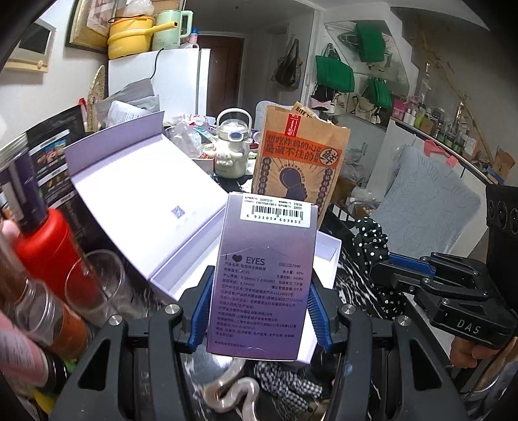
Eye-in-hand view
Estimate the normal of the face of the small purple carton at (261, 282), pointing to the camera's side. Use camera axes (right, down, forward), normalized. (0.08, -0.25, -0.96)
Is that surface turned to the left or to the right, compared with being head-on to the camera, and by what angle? 5 degrees to the right
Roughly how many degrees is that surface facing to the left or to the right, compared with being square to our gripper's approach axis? 4 degrees to the right
